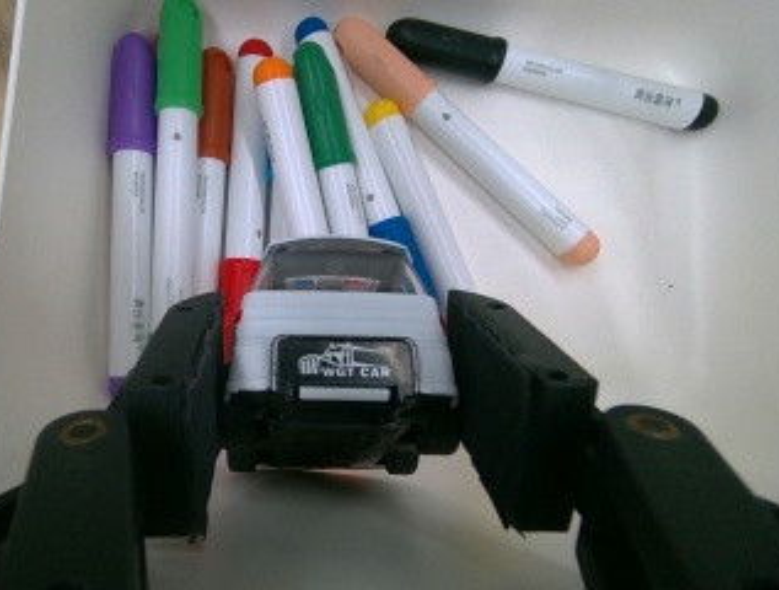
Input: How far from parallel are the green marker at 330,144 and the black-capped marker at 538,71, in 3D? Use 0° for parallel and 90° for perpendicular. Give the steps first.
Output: Ends: upper 307,42; lower 351,238
Axis, lower to upper (right, down, forward): [-0.22, -0.97, 0.08]
Other ends: right 715,118; left 387,31
Other axis, left to right: [0.95, 0.22, 0.24]
Result: 66 deg
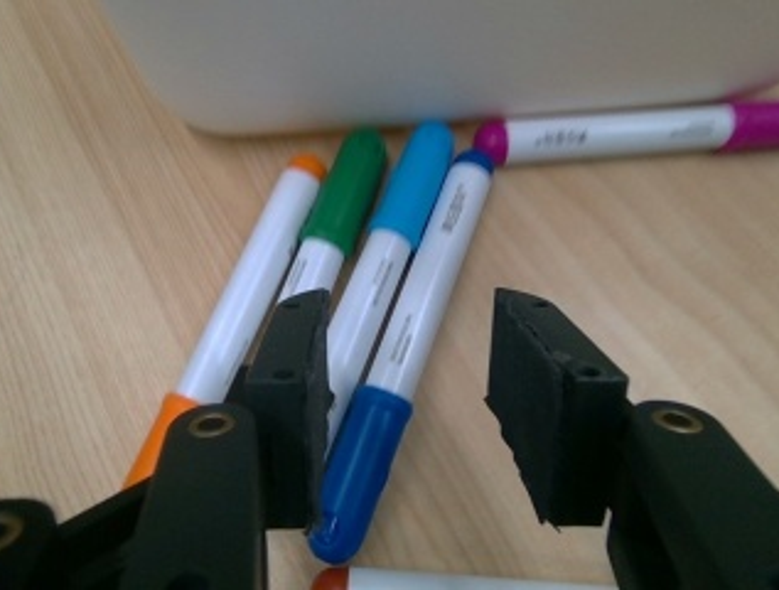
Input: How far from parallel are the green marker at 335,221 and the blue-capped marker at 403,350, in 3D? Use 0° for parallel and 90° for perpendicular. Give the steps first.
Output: Ends: upper 377,132; lower 295,307
Axis, lower to upper (right, down, forward): [0.35, -0.87, 0.33]
Other ends: upper 479,151; lower 322,559
Other axis, lower to upper: [0.35, -0.87, 0.35]
Result: 1 deg
